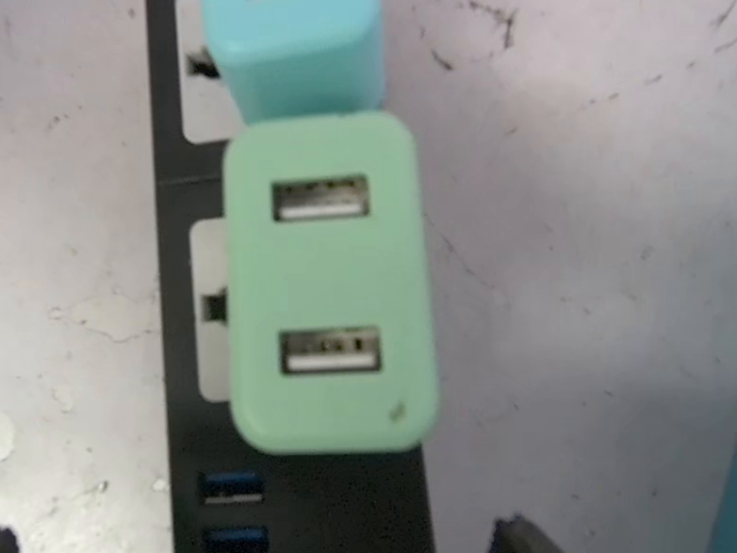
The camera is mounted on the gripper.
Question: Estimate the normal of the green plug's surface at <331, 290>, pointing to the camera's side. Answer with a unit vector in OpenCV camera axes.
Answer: x=0.01, y=-0.09, z=-1.00

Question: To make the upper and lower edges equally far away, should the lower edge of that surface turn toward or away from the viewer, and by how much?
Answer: turn it 4° away from the viewer

